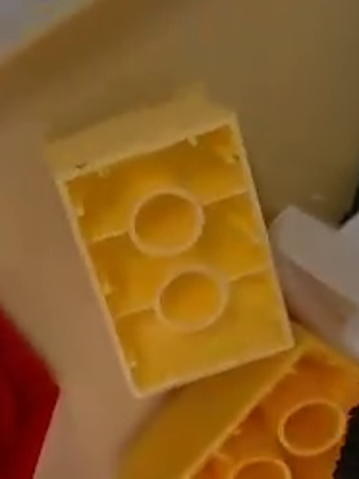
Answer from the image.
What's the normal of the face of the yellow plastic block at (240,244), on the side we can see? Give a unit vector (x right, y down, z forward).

x=0.14, y=0.37, z=-0.92

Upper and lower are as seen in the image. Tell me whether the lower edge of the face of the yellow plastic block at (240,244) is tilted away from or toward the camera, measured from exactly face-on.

away from the camera

